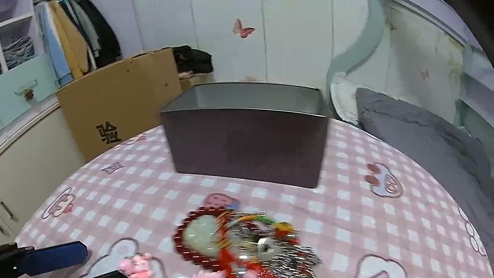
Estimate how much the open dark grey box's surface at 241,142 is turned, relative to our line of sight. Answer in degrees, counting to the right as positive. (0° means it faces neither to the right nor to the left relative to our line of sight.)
-14
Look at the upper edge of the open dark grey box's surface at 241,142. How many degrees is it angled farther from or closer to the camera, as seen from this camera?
29 degrees closer to the camera
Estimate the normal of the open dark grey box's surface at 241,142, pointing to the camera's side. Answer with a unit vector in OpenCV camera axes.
(-0.19, 0.46, -0.87)
